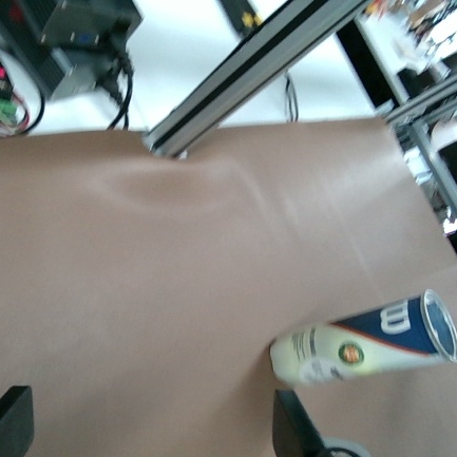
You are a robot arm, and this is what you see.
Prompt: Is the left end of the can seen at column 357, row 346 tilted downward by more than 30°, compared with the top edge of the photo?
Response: no

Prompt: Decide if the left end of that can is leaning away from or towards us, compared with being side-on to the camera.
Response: away from us

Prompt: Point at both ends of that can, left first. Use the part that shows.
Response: column 272, row 366 and column 455, row 324

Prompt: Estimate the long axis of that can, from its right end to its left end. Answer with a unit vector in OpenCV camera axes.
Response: [-0.73, 0.40, 0.55]

